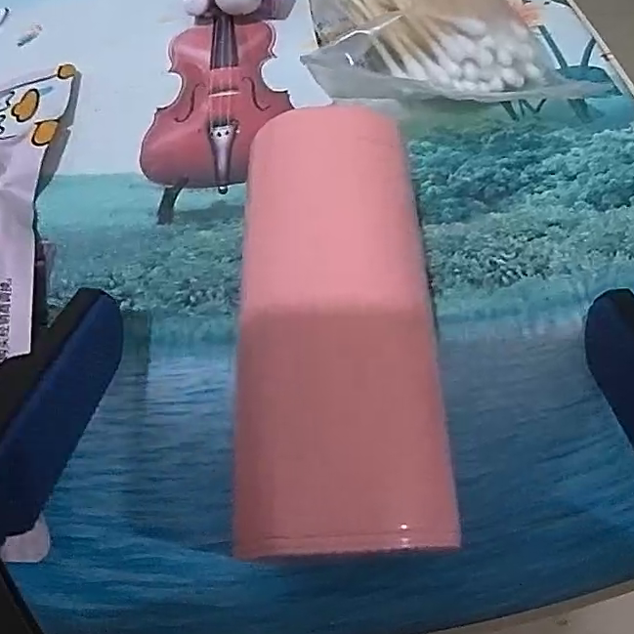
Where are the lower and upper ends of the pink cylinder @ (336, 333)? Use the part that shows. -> (353, 558) and (323, 105)
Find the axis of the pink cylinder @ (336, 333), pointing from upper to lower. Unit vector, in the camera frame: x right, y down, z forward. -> [0.03, 0.88, -0.47]
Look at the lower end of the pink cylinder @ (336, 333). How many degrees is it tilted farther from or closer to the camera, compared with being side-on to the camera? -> closer by 31°
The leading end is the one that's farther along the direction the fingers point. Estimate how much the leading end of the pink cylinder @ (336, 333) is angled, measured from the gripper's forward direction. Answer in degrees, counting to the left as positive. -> 5
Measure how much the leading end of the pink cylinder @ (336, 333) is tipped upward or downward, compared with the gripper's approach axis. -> up by 29°
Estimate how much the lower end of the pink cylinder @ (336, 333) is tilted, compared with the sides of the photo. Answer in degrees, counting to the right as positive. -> 4
